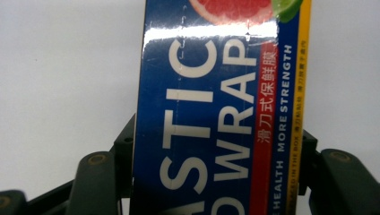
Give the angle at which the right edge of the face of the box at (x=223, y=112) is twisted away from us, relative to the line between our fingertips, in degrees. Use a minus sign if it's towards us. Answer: -3
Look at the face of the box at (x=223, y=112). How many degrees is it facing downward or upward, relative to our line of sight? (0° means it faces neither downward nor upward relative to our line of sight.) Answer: Downward by 4°
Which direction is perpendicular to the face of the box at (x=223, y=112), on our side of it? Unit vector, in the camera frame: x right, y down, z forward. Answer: x=-0.04, y=0.05, z=-1.00
